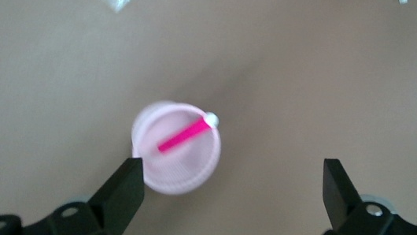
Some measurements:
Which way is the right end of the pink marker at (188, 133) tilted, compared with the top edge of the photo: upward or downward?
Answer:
upward
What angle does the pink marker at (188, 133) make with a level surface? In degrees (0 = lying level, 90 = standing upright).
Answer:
48 degrees
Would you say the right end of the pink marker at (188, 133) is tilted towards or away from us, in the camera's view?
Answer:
towards us
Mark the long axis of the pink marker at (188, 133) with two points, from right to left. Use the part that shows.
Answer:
(217, 116) and (158, 150)
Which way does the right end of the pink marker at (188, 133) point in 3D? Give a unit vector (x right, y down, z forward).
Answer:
x=0.69, y=-0.40, z=-0.60
